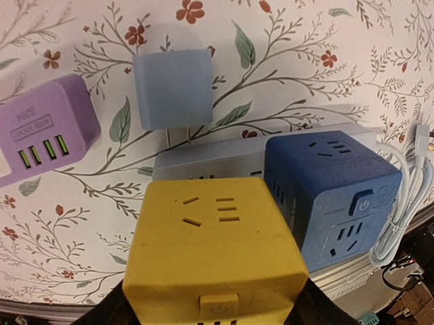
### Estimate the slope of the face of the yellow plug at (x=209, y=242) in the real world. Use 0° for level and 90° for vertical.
88°.

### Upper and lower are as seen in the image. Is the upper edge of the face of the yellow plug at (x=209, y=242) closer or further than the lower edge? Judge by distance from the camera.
Further.

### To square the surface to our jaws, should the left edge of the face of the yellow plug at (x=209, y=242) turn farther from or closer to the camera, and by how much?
0°.

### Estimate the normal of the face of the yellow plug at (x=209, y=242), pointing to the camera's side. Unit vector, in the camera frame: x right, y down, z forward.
(0.00, -0.87, -0.49)

